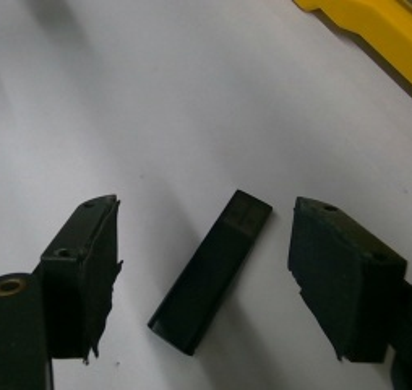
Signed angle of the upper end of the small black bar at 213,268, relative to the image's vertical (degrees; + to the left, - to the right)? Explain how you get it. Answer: Ends: upper 255,197; lower 169,342
Result: -31
